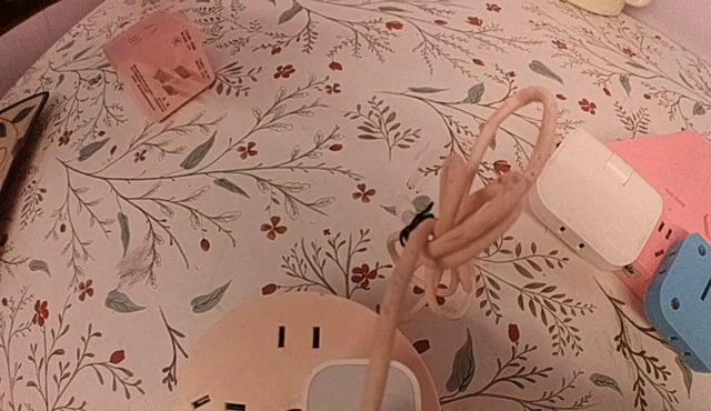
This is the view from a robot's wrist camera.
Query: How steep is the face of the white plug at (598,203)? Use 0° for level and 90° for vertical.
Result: 12°
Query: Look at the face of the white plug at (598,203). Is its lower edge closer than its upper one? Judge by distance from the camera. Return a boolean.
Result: True
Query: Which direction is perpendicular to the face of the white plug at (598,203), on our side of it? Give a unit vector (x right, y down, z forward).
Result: (-0.17, -0.35, -0.92)
